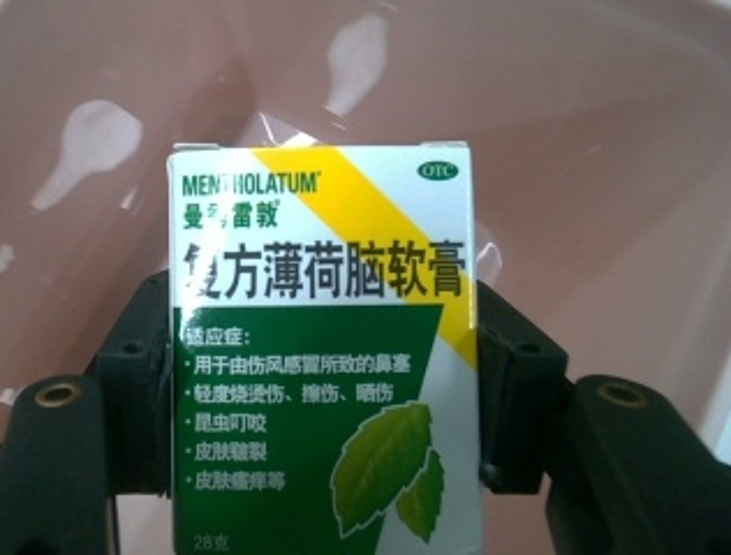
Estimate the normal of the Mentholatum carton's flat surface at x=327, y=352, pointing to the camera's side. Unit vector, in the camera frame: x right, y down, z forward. [0.18, -0.07, -0.98]
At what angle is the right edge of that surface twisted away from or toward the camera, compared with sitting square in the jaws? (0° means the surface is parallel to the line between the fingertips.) toward the camera by 2°
